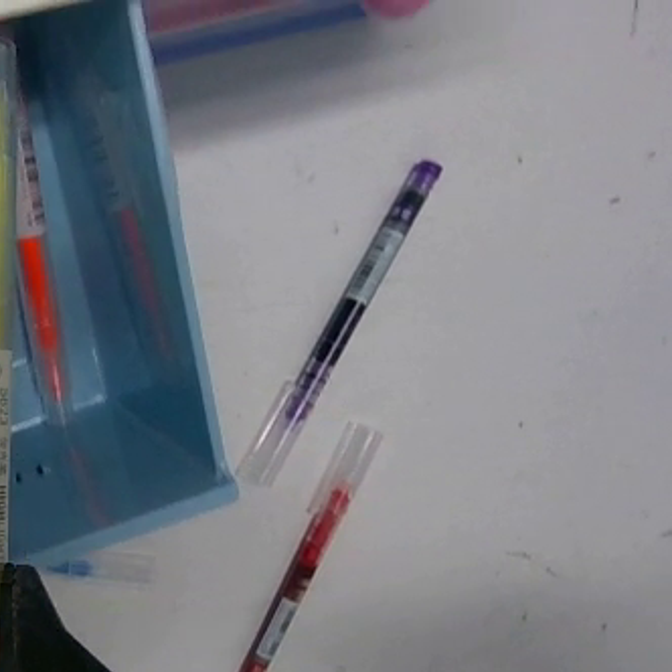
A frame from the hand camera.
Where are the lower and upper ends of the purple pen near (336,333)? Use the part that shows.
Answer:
(250,483) and (434,162)
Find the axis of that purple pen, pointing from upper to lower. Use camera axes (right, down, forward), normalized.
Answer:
[-0.46, 0.89, -0.05]
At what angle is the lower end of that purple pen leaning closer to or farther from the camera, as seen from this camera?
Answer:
3° closer
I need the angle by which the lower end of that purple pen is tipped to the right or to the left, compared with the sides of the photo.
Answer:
30° left
